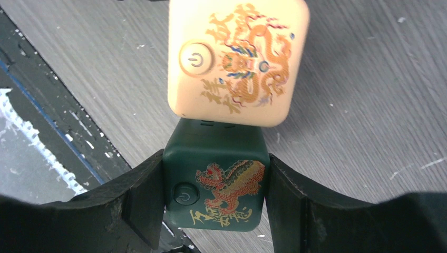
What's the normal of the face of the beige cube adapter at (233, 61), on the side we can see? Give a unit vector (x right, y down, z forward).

x=-0.01, y=0.39, z=-0.92

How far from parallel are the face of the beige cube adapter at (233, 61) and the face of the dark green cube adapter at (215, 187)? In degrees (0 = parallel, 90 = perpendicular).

1 deg.

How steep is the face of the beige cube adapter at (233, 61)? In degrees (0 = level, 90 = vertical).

17 deg.

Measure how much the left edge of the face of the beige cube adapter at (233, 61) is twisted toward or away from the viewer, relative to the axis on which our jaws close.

Away from the viewer by 1 deg.

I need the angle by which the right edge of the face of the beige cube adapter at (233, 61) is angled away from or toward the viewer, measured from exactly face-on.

Away from the viewer by 2 deg.

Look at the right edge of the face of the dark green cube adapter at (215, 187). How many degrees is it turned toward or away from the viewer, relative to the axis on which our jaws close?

Toward the viewer by 2 deg.

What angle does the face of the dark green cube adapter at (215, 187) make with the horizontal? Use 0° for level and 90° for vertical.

16 deg.

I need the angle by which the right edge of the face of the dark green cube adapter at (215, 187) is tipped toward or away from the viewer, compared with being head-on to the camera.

Toward the viewer by 4 deg.

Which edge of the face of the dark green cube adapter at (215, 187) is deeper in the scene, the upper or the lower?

The lower edge.

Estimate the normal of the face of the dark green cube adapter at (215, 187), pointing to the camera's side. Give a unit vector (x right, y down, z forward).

x=-0.03, y=0.38, z=-0.92

